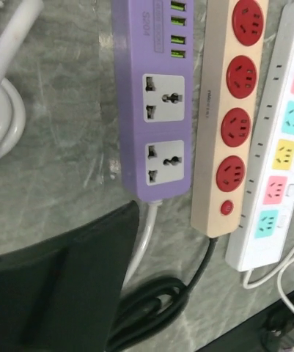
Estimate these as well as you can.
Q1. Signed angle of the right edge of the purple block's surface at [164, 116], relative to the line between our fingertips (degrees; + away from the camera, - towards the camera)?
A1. 41

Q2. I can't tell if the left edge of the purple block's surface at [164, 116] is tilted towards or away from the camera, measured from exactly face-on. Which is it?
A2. Towards

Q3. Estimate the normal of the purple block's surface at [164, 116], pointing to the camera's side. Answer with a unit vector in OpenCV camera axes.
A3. [0.43, 0.28, -0.86]

